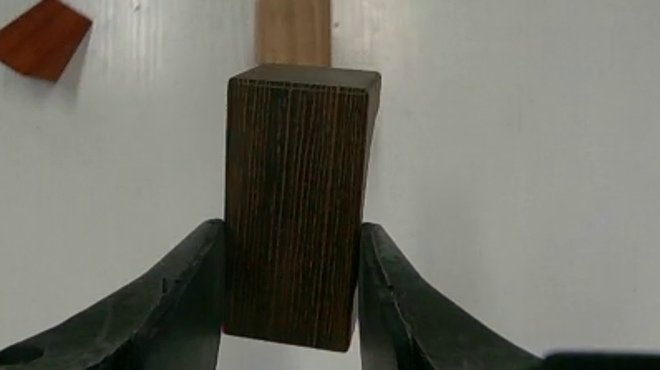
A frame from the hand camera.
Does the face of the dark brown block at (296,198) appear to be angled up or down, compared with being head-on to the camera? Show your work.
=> Normal (right, down, forward): (-0.14, 0.26, -0.96)
Result: Down
